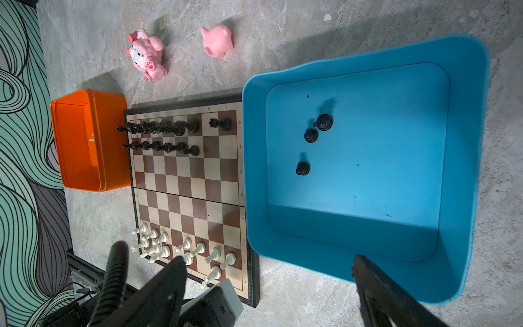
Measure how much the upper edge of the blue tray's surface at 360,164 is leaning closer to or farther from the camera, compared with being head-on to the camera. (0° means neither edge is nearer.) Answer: Closer to the camera by 8 deg
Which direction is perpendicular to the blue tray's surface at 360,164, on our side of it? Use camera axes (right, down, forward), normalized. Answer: x=-0.47, y=0.12, z=-0.87
